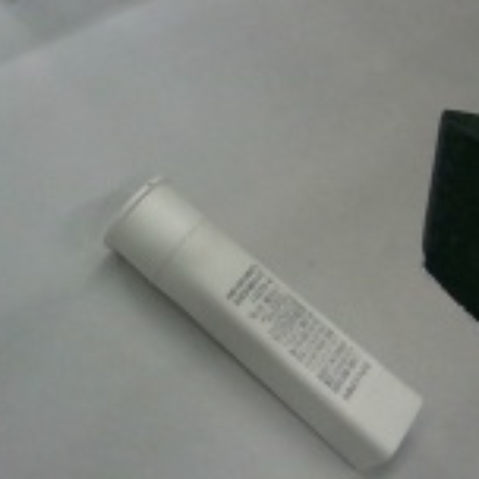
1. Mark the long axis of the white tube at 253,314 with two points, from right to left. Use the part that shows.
402,445 and 126,201
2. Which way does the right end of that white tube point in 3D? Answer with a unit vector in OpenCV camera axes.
[0.76, 0.64, -0.07]
